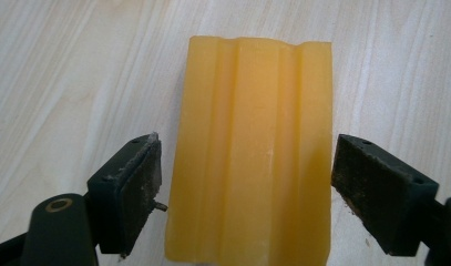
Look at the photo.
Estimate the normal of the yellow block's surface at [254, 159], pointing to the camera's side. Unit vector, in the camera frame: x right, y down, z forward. [-0.03, -0.17, -0.98]
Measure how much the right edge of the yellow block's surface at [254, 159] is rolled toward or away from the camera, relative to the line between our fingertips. toward by 2 deg
